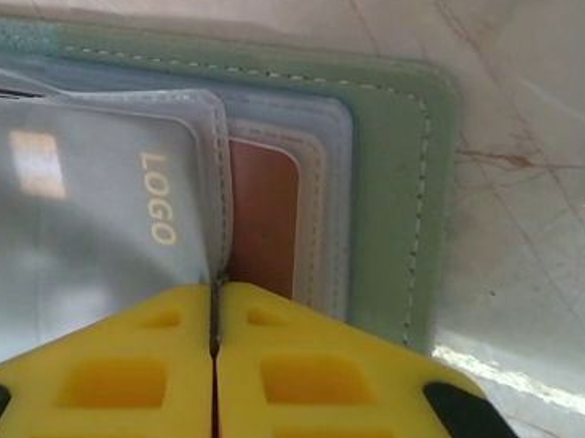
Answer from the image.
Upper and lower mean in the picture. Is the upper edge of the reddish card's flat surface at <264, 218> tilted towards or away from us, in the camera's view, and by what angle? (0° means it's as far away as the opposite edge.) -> towards by 34°
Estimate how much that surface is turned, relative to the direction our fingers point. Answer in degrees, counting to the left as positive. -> 19
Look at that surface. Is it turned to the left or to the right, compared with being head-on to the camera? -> left
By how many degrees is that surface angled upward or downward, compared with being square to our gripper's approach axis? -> up by 4°
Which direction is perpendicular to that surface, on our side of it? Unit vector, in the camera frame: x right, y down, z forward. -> x=-0.21, y=0.54, z=-0.82
